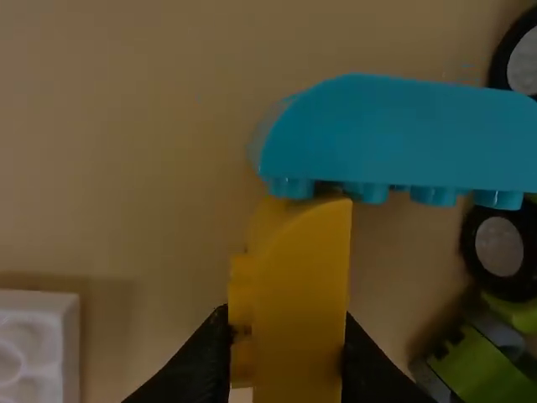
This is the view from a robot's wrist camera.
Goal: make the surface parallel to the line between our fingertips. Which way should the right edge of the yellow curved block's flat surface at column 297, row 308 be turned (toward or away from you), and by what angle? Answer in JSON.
{"turn": "toward", "degrees": 2}
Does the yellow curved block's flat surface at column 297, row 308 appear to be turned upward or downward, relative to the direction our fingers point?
Up
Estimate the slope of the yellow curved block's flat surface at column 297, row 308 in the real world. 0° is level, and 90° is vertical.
7°
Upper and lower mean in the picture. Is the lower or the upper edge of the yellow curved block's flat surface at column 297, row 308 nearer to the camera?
Upper
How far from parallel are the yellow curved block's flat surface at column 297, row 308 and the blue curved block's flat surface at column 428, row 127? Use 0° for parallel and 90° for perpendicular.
4°
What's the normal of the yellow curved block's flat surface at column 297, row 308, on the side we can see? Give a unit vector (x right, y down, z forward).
[0.02, 0.15, -0.99]
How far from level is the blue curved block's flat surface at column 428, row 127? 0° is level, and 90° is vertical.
3°
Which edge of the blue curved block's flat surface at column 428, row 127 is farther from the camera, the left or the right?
Right
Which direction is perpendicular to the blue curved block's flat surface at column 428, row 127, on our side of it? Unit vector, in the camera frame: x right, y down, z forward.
[0.08, 0.16, -0.98]
